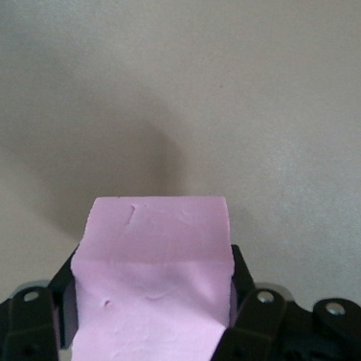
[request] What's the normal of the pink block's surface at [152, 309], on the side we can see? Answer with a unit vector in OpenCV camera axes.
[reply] [-0.01, 0.29, -0.96]
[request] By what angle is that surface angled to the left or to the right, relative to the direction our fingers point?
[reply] 1 deg left
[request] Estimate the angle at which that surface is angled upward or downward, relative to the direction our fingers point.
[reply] 5 deg down
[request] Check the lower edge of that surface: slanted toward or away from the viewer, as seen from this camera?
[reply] away
